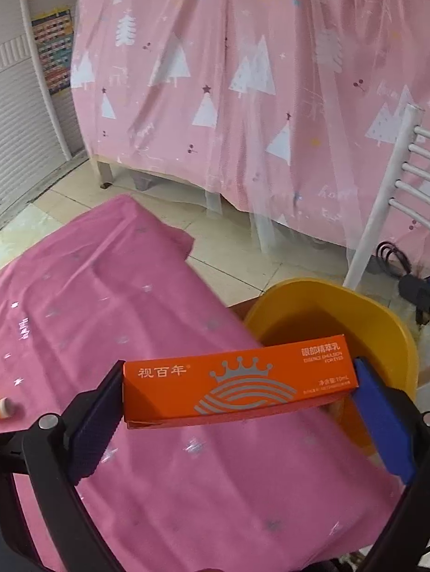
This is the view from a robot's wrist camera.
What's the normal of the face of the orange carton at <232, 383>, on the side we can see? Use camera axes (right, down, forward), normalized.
(-0.02, -0.53, -0.85)
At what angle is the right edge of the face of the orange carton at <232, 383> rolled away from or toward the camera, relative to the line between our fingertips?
2° away
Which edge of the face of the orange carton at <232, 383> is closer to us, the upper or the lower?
lower
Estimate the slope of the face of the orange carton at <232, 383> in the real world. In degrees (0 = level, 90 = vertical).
5°
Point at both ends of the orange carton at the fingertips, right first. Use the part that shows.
<354, 362> and <121, 399>
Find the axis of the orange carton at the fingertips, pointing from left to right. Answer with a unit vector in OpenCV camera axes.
(0.99, -0.12, 0.05)
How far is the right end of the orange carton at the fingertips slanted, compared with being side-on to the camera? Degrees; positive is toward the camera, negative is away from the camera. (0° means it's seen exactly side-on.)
-6
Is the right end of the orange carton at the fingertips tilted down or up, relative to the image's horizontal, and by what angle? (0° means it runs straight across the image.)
9° up
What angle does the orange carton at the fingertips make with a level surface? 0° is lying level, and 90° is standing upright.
4°
